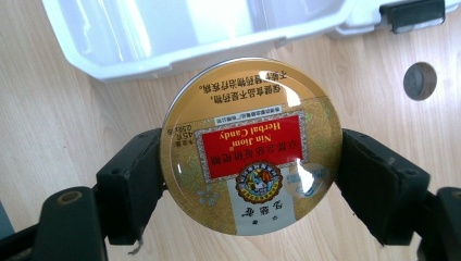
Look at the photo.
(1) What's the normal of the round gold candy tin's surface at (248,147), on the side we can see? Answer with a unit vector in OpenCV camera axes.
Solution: x=0.10, y=0.20, z=-0.97
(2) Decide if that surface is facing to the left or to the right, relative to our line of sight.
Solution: To the right
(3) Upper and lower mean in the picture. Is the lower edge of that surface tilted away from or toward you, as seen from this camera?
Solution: Away from me
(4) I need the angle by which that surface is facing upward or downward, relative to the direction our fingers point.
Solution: 6 deg upward
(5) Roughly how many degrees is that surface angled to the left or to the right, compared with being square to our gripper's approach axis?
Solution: 5 deg to the right
